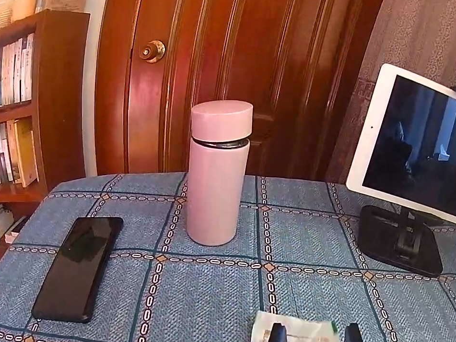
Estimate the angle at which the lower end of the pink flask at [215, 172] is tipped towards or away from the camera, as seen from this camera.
30° away
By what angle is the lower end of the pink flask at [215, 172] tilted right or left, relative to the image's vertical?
5° left
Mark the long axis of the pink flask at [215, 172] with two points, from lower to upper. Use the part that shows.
[212, 245] and [223, 99]
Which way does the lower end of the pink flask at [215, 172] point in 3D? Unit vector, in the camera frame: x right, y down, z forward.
(-0.08, 0.88, 0.46)
